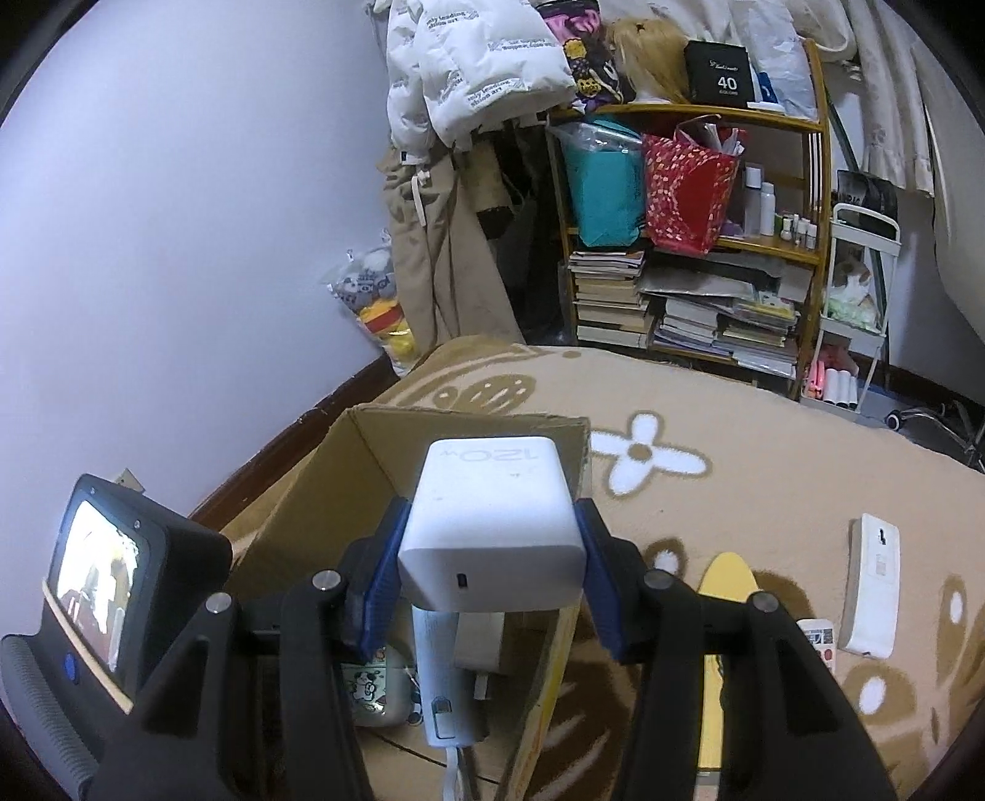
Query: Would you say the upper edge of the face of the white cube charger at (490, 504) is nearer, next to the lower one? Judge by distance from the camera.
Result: No
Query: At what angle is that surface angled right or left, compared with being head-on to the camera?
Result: Left by 2°
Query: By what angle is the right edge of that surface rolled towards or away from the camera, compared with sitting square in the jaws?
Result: Towards by 2°
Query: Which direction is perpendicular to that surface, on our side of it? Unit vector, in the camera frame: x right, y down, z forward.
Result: x=-0.02, y=-0.91, z=-0.42
